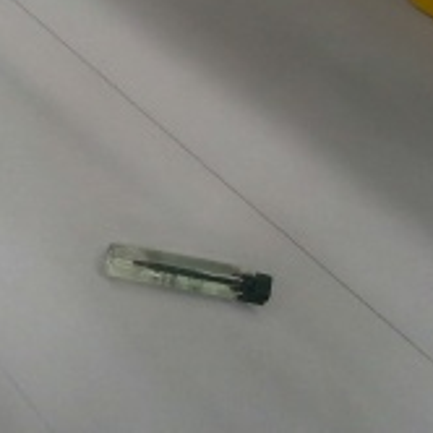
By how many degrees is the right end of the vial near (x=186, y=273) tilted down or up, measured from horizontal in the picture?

down by 11°

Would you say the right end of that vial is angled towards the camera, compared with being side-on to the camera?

yep

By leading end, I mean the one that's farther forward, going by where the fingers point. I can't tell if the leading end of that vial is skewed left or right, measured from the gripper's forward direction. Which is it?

left

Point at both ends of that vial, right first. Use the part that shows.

(x=271, y=290) and (x=104, y=257)

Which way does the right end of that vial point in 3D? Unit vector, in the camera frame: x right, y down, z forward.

x=0.98, y=0.15, z=-0.12

